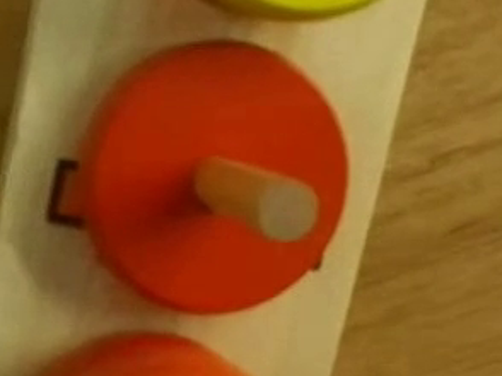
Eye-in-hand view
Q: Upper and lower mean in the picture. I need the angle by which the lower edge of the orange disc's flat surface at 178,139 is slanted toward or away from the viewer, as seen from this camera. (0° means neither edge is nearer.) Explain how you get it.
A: Normal (right, down, forward): [0.31, 0.06, -0.95]
Result: 1° away
